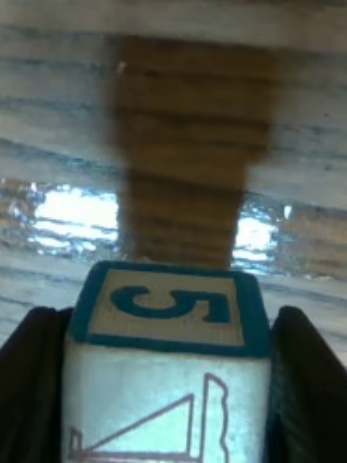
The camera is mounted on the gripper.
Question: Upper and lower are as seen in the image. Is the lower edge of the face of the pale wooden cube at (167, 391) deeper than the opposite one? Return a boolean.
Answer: true

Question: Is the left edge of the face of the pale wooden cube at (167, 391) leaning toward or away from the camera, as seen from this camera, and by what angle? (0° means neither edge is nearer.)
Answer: away by 2°

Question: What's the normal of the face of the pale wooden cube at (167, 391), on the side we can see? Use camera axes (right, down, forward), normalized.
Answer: [-0.01, 0.29, -0.96]

